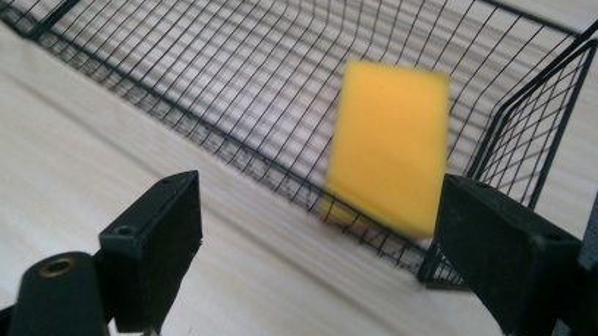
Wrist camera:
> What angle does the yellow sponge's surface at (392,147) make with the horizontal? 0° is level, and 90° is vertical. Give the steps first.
Normal (right, down, forward): (0.00, -0.32, -0.95)
Up: (-0.01, -0.33, -0.94)
Result: 1°
